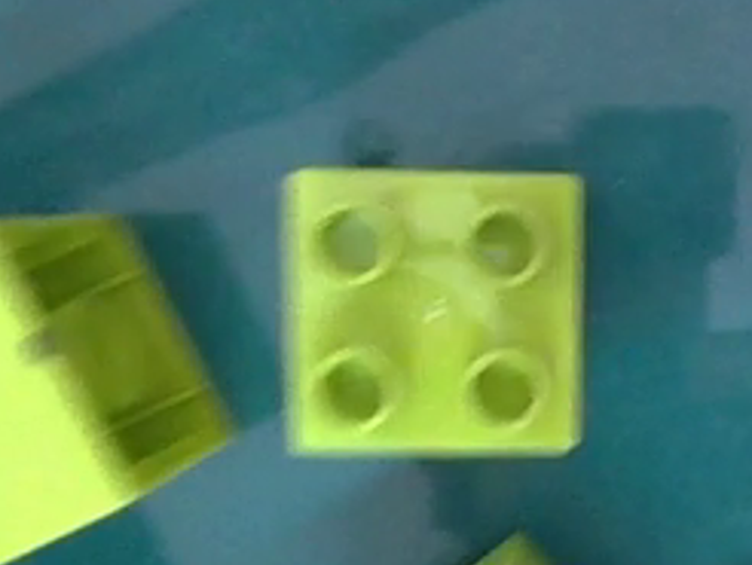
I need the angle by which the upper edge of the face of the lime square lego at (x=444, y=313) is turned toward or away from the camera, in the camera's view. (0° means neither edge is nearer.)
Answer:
toward the camera by 6°
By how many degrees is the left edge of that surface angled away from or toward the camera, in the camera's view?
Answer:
away from the camera by 8°
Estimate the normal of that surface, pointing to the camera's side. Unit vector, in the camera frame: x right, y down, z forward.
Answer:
(-0.18, 0.09, -0.98)
